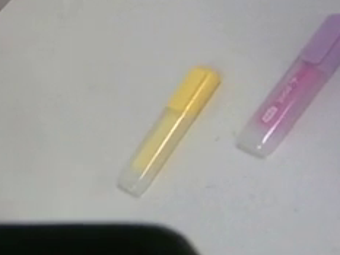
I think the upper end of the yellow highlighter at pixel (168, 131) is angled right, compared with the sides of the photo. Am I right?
Yes.

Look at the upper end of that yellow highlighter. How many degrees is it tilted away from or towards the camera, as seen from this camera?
8 degrees away from the camera.

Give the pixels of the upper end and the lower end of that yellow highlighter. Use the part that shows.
(210, 69) and (126, 192)

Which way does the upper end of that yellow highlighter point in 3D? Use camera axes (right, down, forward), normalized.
x=0.53, y=-0.84, z=0.14

